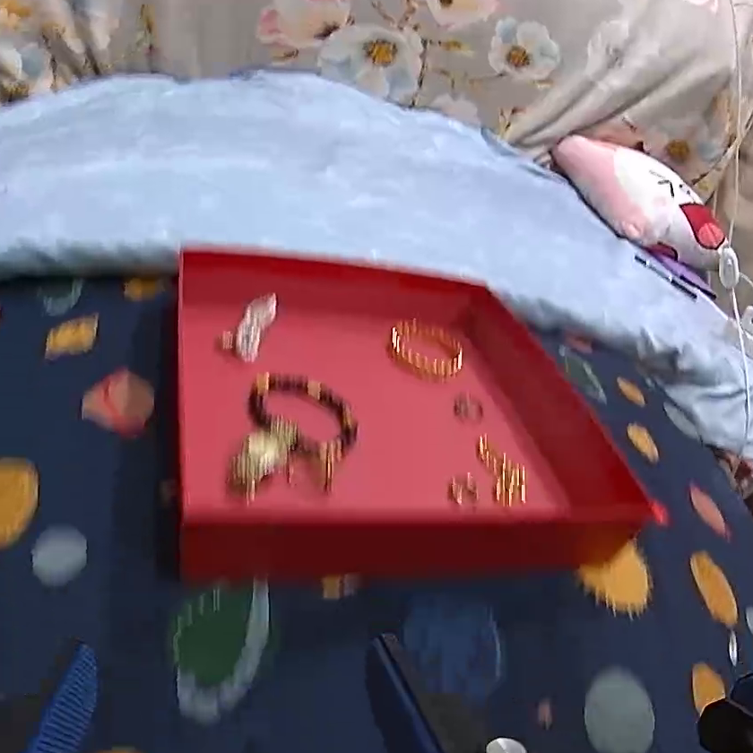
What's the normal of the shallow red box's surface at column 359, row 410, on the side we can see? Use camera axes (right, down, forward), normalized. (0.29, -0.79, -0.54)
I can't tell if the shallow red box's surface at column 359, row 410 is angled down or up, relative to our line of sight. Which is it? Up.
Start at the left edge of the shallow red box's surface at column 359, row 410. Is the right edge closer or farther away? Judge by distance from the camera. Farther away.
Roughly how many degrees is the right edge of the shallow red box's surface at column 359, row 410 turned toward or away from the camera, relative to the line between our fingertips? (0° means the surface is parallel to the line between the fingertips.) 5 deg away.
